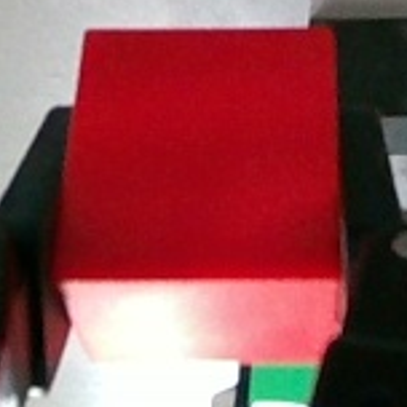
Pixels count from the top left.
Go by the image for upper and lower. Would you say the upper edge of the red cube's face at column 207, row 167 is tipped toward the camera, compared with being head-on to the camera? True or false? false
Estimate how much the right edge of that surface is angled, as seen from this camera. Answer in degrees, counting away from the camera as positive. -3
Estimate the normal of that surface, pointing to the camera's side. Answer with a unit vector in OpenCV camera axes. x=-0.05, y=-0.39, z=-0.92
